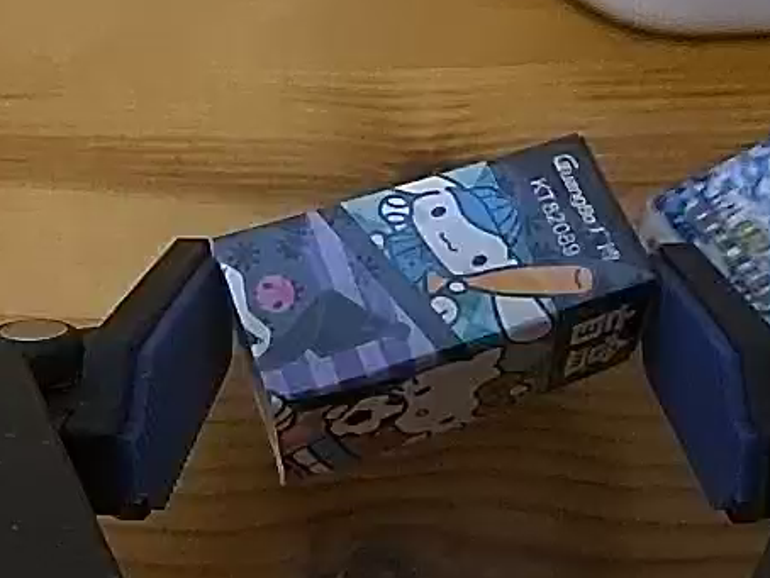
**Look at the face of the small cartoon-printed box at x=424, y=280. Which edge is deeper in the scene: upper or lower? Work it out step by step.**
Normal (right, down, forward): [0.02, -0.44, -0.90]
Result: Upper.

